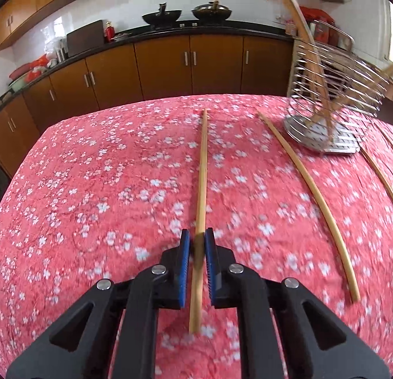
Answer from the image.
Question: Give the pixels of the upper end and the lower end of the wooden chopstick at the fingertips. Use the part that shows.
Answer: [205, 109] and [194, 333]

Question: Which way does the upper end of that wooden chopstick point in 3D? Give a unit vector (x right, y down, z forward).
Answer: (0.06, -0.77, 0.63)

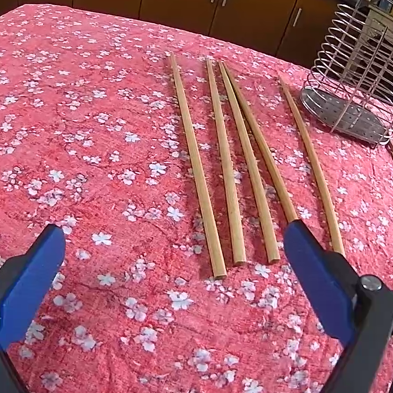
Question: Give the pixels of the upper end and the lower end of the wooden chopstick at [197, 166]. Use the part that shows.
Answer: [171, 54] and [221, 278]

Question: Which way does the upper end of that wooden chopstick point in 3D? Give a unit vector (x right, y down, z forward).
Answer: (-0.16, -0.80, 0.59)

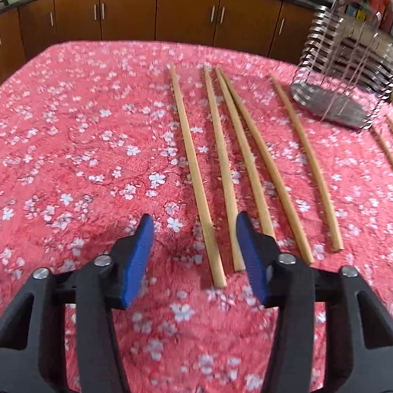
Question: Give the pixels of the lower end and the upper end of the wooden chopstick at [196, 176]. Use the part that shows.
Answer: [221, 288] and [171, 64]

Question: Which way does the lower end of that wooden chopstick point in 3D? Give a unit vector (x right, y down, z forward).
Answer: (0.17, 0.84, -0.52)

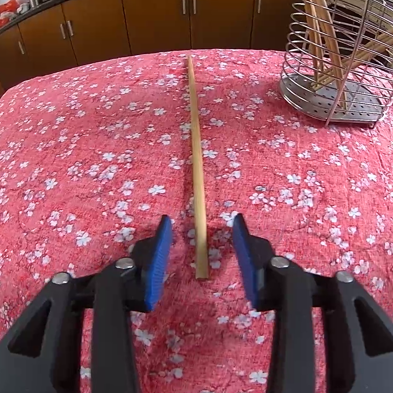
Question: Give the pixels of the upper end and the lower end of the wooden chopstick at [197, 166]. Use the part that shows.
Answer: [191, 55] and [204, 278]

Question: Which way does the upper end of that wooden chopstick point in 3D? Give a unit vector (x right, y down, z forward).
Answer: (-0.05, -0.86, 0.51)

